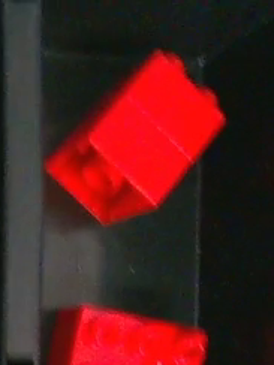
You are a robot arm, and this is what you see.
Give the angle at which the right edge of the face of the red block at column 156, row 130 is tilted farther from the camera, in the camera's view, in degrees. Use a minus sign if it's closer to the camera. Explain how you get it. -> Normal (right, down, forward): [0.52, -0.20, -0.83]
Result: 34
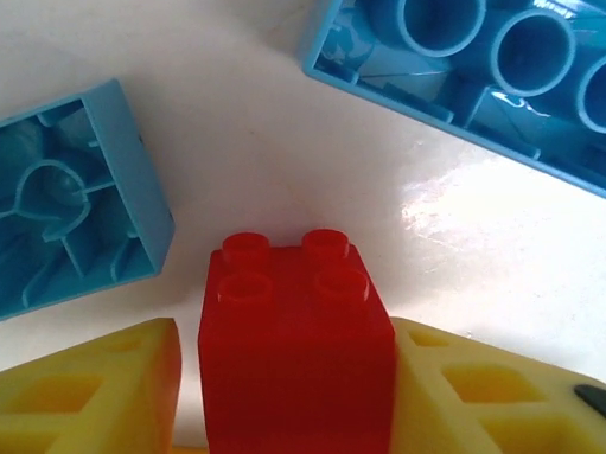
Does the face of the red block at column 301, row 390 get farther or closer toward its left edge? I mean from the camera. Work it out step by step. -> Normal (right, down, forward): [0.12, 0.42, -0.90]
Result: Closer
